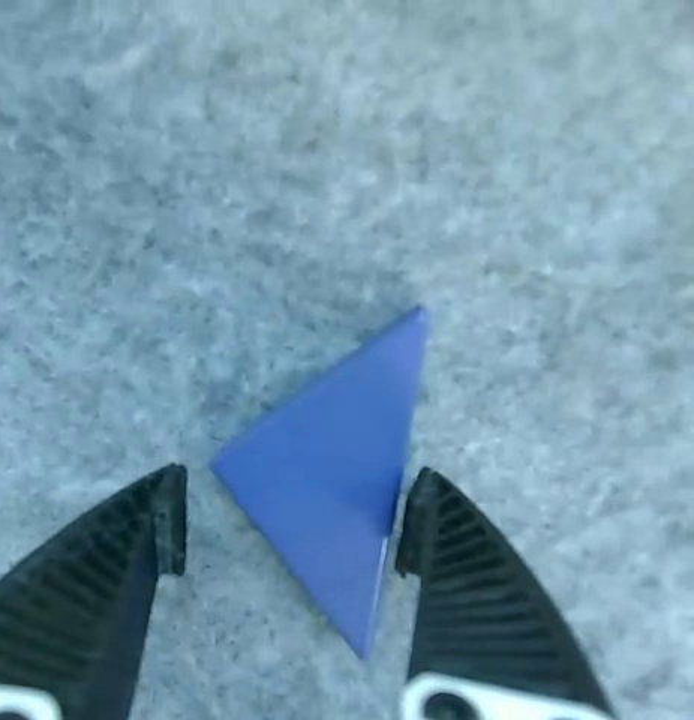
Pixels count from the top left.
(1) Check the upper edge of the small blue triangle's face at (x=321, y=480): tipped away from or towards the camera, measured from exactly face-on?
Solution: Towards
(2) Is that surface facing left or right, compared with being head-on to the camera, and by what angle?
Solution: Right by 1°
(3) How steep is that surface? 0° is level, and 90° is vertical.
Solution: 2°
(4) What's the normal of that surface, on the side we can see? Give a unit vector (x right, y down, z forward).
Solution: [0.05, 0.17, -0.98]
